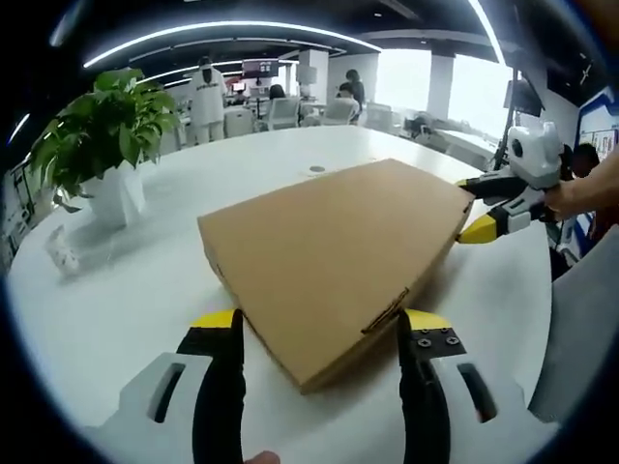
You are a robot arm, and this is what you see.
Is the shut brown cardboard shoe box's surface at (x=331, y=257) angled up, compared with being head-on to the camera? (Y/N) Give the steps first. Normal (right, down, forward): [0.02, -0.77, -0.63]
Result: Y
